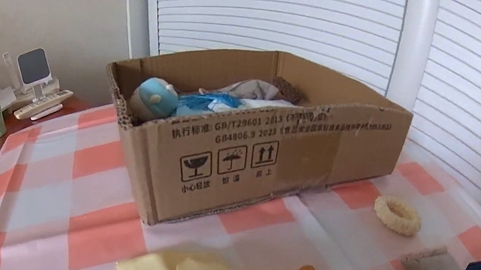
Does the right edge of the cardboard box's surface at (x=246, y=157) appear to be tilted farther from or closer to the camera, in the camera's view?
farther

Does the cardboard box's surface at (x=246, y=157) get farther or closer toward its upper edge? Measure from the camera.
closer

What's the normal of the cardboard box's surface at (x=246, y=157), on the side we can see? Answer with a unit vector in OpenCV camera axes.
[0.43, 0.43, -0.79]

